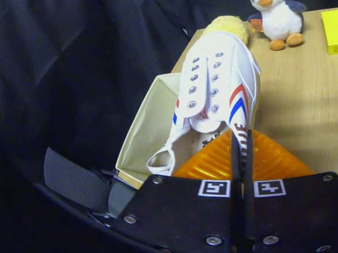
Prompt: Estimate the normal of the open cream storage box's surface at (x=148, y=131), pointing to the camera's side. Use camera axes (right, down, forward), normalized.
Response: [0.61, 0.10, -0.78]

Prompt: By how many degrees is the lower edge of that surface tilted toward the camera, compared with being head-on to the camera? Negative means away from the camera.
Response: -9

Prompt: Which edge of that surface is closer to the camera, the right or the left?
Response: Left

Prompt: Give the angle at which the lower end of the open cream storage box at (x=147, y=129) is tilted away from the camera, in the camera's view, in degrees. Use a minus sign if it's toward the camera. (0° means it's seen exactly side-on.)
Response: -6

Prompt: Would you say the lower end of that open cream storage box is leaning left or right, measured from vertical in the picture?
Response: Left

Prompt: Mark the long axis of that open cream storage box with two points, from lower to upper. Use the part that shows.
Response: (x=127, y=185) and (x=174, y=72)

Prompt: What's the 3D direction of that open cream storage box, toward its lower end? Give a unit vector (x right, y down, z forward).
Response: [-0.35, 0.93, -0.14]

